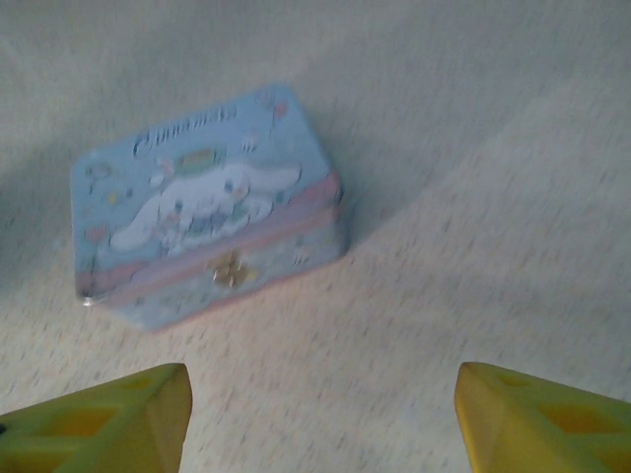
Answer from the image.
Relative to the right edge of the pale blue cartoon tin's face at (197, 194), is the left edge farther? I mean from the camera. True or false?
true

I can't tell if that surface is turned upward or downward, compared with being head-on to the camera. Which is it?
up

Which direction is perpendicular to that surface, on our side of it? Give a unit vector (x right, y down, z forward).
(-0.14, -0.48, -0.86)

